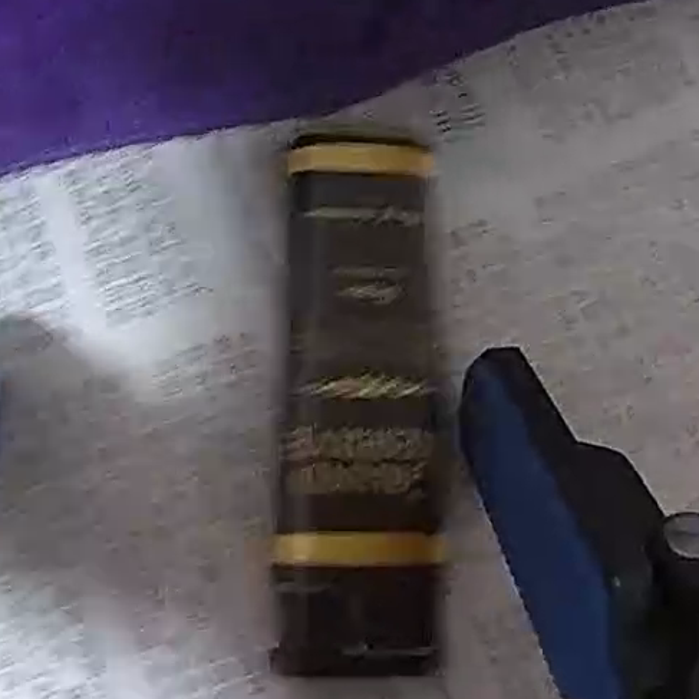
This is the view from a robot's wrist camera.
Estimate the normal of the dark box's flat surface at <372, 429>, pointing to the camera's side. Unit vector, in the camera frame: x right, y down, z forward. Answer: x=0.15, y=-0.19, z=-0.97
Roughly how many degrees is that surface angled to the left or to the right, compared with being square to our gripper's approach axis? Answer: to the right by 1 degree
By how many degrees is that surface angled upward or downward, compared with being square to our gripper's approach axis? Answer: upward by 40 degrees
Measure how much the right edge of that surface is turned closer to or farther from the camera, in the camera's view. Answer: farther from the camera by 10 degrees
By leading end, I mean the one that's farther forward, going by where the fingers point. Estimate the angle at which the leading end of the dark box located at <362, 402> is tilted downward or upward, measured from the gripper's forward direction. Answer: upward by 50 degrees
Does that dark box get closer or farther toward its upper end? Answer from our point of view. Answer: farther
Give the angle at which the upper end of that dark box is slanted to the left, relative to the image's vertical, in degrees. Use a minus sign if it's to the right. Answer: 1
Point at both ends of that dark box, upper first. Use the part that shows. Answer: <354, 123> and <360, 677>
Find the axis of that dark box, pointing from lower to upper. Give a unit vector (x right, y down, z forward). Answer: x=-0.02, y=-0.98, z=0.19
